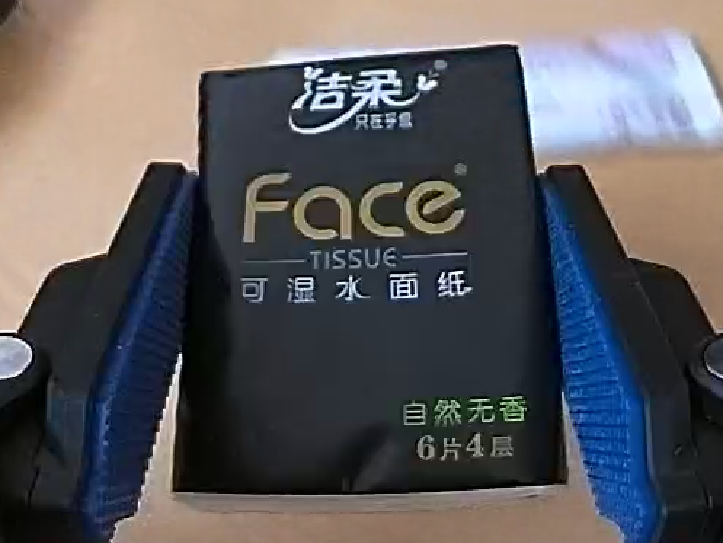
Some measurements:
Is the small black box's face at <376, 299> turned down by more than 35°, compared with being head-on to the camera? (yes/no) no
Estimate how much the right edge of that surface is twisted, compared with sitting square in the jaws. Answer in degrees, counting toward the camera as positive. 7
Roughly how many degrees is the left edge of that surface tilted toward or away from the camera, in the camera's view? 6° away
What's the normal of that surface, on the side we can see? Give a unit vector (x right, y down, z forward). [-0.12, -0.26, -0.96]
